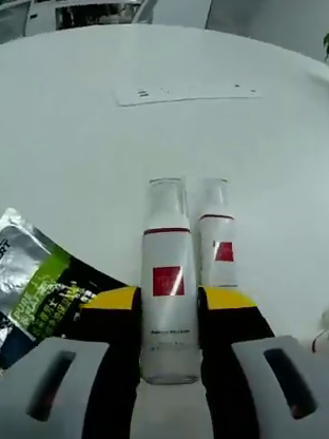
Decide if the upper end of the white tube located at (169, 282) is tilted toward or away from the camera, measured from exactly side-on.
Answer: Away
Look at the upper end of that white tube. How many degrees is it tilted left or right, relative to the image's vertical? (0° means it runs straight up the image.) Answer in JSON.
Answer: {"direction": "left", "degrees": 1}
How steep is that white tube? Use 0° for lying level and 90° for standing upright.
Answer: 0 degrees
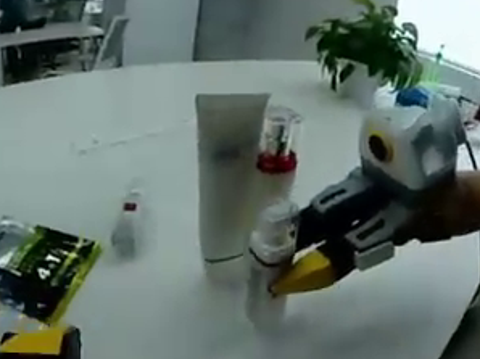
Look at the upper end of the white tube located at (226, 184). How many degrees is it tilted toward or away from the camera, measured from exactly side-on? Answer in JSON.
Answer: {"direction": "toward", "degrees": 30}
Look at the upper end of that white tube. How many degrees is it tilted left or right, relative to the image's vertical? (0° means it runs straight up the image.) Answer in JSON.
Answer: {"direction": "right", "degrees": 5}
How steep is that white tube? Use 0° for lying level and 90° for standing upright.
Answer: 87 degrees
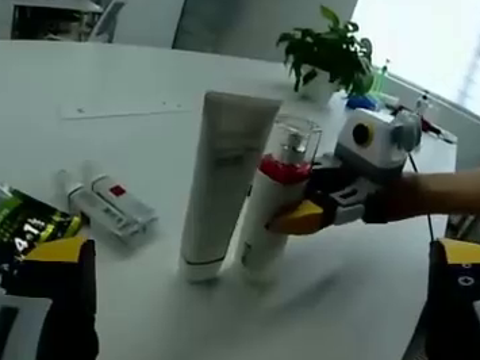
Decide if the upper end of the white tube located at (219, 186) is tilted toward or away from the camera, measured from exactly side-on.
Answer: Toward
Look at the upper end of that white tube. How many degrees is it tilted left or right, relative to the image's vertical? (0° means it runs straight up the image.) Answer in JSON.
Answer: {"direction": "right", "degrees": 16}
